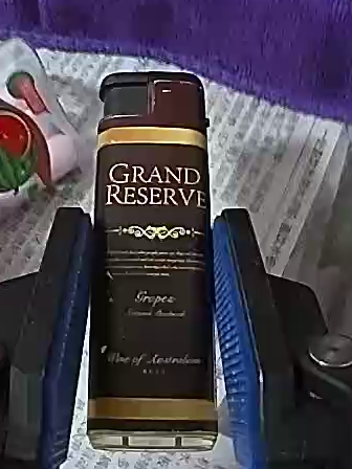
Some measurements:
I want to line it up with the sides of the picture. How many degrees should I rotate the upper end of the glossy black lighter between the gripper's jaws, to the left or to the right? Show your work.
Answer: Ends: upper <149, 71>; lower <155, 450>
Result: turn it 1 degree right
